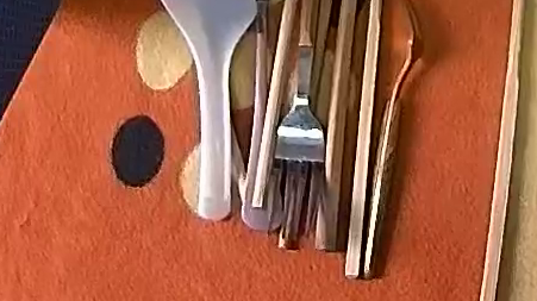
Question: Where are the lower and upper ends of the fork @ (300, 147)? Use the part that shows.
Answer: (296, 248) and (304, 44)

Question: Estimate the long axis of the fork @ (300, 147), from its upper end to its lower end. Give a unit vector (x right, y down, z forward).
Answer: (-0.06, 0.99, -0.09)

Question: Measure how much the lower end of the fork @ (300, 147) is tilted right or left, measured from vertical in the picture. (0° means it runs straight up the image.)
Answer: left by 2°

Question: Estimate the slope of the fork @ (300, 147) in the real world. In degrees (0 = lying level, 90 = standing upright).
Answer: 5°

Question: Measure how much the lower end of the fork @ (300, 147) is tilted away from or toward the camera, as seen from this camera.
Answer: toward the camera by 6°

